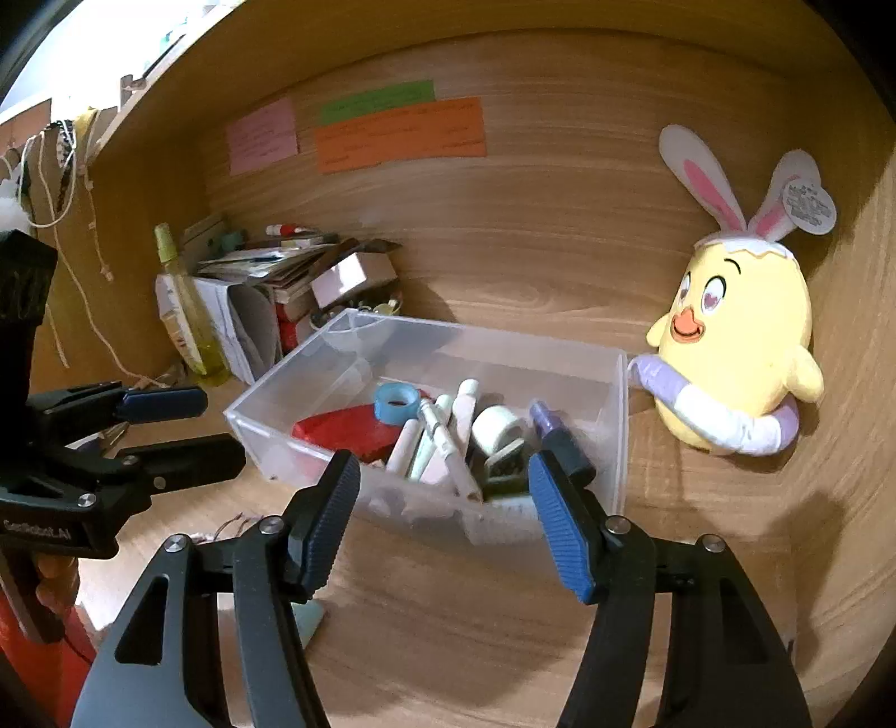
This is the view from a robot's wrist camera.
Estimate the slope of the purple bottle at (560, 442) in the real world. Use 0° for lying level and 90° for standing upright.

7°

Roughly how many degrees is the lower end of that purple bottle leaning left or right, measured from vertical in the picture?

34° right

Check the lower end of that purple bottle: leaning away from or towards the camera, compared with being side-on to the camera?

towards the camera

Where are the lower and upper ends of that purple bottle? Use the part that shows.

(588, 484) and (532, 401)

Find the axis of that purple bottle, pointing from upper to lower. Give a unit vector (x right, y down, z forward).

[0.18, 0.44, -0.88]

